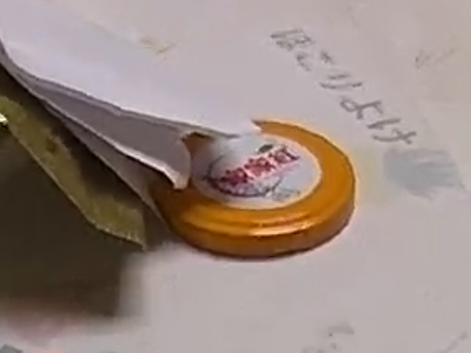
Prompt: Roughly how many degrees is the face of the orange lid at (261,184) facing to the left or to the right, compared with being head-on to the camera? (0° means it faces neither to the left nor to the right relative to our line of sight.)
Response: Right by 2 degrees

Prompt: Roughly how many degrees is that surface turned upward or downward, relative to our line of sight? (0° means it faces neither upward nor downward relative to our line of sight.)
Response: Up by 52 degrees

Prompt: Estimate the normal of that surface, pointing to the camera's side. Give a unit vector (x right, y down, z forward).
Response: (0.00, -0.79, -0.61)

